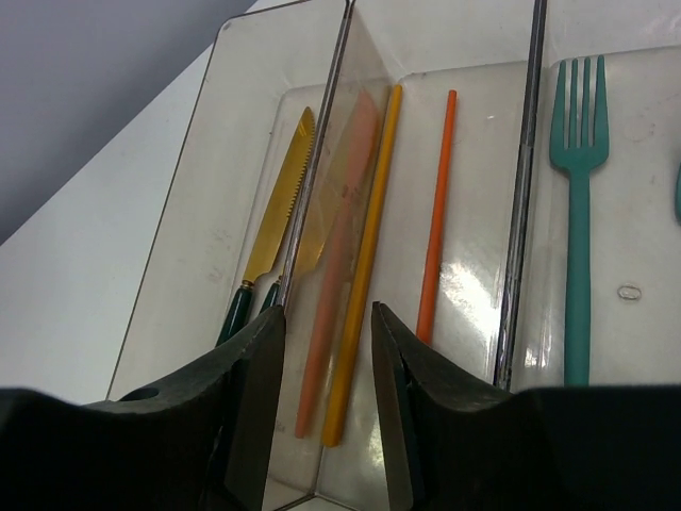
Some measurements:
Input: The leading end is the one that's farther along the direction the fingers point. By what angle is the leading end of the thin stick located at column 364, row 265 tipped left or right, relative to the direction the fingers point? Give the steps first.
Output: Ends: upper column 399, row 85; lower column 329, row 446
Axis, lower to upper (right, down, forward): (0.20, -0.95, 0.24)
Fingers: (0.00, -0.76, 0.65)
Result: 13 deg right
